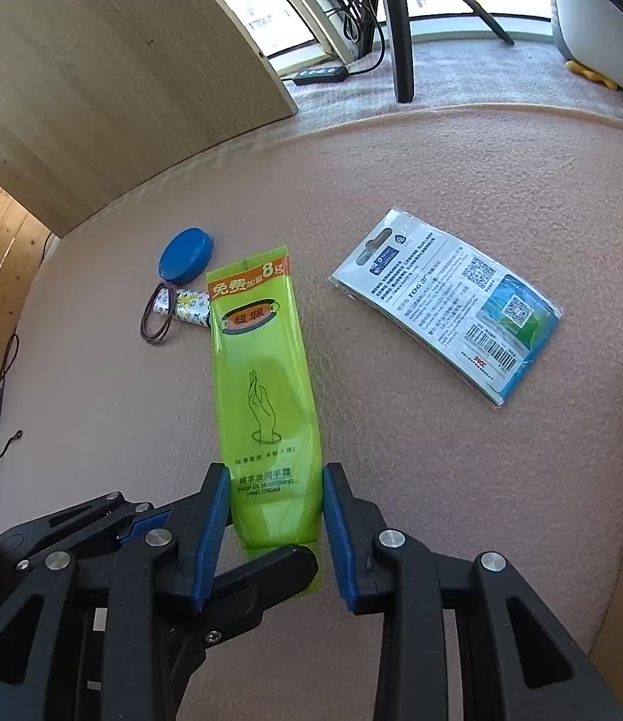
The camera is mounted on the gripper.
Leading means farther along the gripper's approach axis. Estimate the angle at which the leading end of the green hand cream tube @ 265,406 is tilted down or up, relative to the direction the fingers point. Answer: 50° up.
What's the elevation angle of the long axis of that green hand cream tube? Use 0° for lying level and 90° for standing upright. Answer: 1°.
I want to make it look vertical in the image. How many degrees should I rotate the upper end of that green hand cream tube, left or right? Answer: Turn it 9° right.
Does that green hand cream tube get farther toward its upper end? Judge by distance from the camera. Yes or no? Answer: Yes.
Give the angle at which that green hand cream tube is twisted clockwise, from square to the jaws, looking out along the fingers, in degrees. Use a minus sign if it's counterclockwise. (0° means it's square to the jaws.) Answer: -11
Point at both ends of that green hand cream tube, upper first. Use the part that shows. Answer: 242,251 and 289,561
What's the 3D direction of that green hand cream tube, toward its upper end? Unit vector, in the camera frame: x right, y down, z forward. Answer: (-0.20, -0.87, 0.46)
